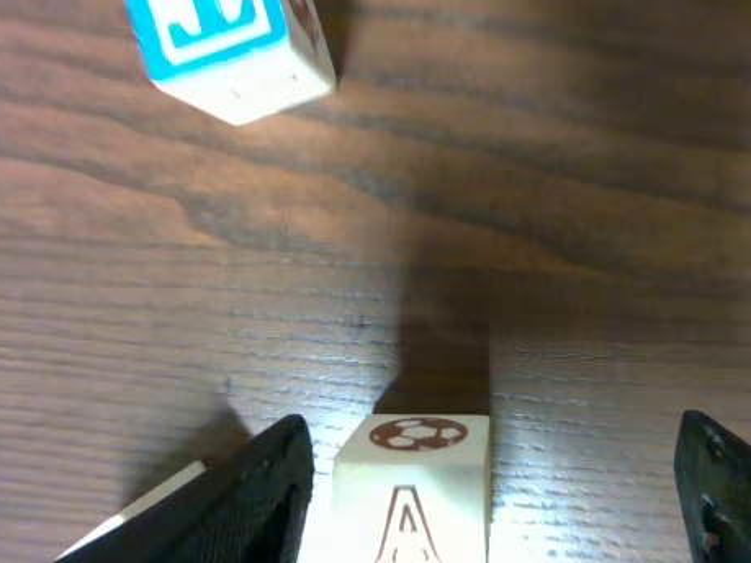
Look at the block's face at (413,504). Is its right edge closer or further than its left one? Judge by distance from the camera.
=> closer
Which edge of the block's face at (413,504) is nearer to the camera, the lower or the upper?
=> upper
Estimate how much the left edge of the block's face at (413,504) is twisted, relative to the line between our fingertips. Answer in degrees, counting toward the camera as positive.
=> -1
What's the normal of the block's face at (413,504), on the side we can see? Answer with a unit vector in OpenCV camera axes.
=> x=-0.23, y=0.08, z=-0.97
